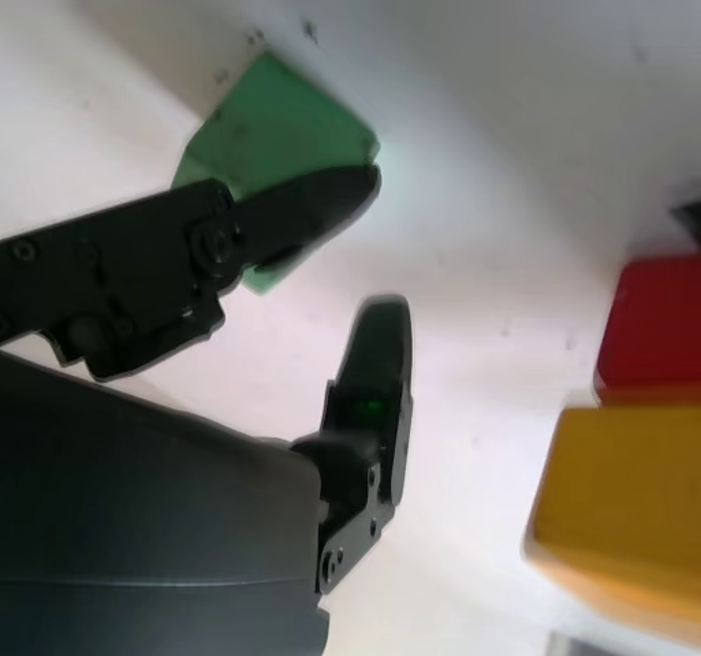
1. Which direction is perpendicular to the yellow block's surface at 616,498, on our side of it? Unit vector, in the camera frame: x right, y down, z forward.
(-0.66, -0.57, -0.49)
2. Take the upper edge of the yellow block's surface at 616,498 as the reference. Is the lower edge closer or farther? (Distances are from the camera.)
Closer.
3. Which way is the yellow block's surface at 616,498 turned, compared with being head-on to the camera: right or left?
Left.
